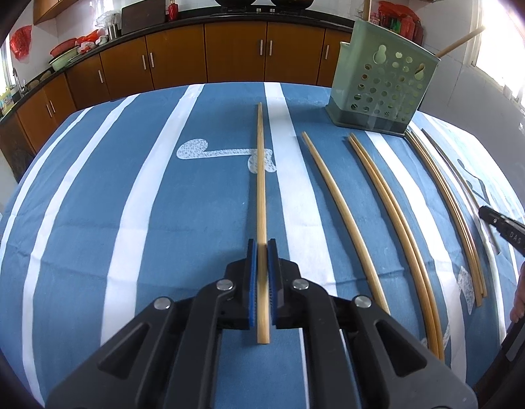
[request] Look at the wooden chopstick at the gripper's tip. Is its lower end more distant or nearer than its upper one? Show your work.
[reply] Ends: lower (263,343); upper (260,102)
Axis, upper to lower (right, down, forward): x=0.01, y=0.80, z=-0.60
Result: Nearer.
